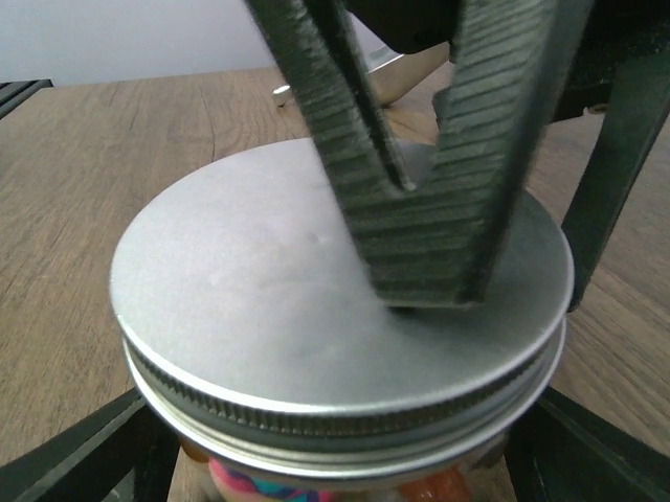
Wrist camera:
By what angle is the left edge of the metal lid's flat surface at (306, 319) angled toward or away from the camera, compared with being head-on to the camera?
Away by 5°.
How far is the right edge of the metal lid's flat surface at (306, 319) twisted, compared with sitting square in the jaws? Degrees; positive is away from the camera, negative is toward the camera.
0
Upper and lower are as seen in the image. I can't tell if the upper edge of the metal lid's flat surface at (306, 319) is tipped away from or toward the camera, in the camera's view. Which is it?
Away.
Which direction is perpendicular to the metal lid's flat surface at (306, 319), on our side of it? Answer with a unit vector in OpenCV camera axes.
(-0.01, -0.78, -0.63)
